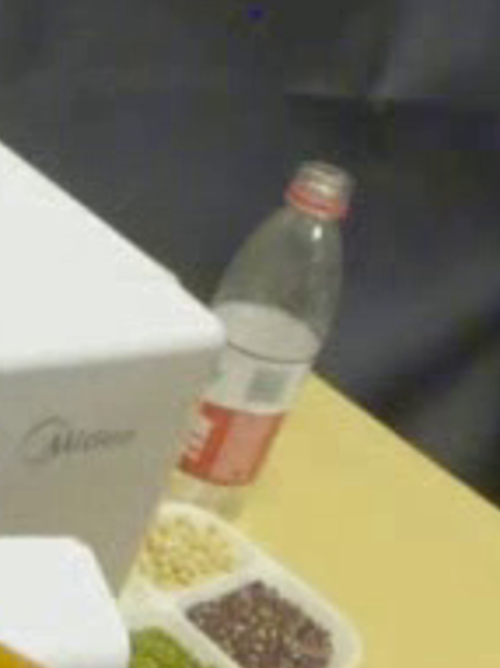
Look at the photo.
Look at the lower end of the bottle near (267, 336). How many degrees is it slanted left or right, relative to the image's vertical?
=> 19 degrees left
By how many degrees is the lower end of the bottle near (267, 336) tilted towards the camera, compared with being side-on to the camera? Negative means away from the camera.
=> -17
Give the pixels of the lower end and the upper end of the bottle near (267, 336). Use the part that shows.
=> (203, 508) and (322, 163)
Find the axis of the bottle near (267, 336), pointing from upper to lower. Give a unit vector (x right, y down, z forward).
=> x=-0.27, y=0.92, z=0.28
